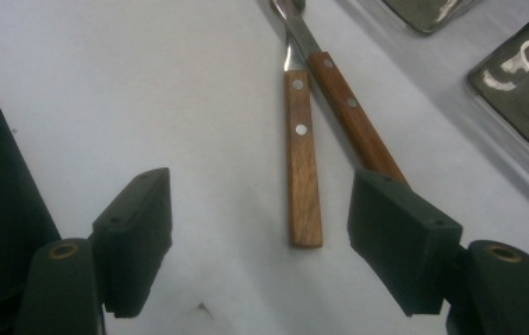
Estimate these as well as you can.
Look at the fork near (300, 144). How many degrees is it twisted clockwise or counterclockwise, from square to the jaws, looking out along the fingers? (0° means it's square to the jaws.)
CCW by 1°

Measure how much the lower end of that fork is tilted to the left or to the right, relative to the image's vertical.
Right by 4°

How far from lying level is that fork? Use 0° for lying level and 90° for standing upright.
1°

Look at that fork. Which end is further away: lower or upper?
Upper

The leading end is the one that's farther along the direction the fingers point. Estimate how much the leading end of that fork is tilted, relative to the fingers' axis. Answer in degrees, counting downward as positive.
-57

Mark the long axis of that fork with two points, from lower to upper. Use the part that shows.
(307, 247) and (292, 37)

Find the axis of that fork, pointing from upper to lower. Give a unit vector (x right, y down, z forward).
[0.04, 0.96, -0.26]

